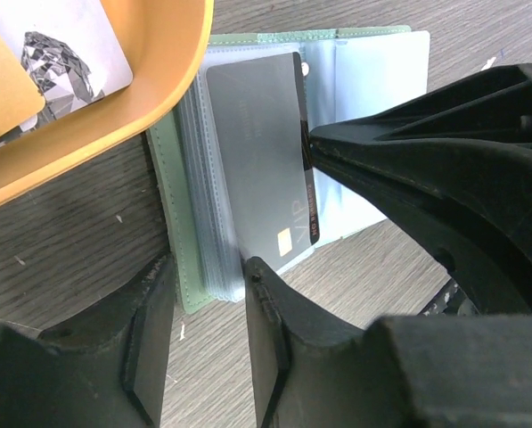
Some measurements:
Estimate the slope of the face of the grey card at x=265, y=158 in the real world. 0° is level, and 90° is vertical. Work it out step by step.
Normal (right, down, forward): [0.73, 0.14, -0.67]
Up: [0.68, 0.15, -0.71]
Result: 4 deg.
